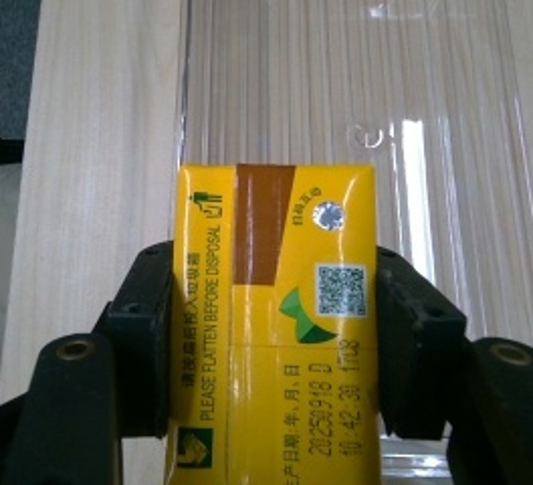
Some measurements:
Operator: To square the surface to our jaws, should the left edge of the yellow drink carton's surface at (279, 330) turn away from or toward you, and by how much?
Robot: Turn it toward me by 3°
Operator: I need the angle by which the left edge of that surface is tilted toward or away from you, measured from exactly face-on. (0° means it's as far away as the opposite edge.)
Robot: Toward me by 5°
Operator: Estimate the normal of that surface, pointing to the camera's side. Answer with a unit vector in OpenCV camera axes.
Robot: x=0.06, y=-0.22, z=-0.97
